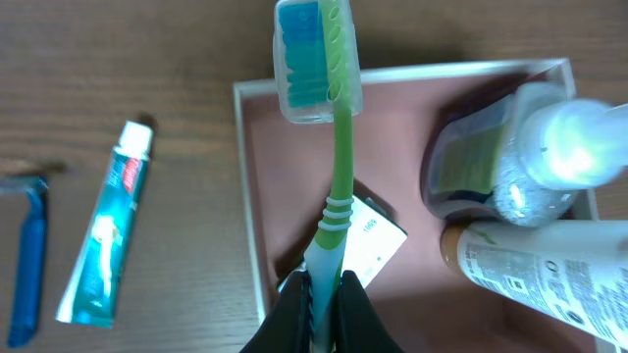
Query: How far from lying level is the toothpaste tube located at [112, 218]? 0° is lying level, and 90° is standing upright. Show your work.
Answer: Ends: upper [141, 124]; lower [80, 326]
Axis, lower to upper (right, down, forward): x=0.28, y=-0.96, z=0.03
Up: x=0.11, y=-0.08, z=-0.99
Result: 4°
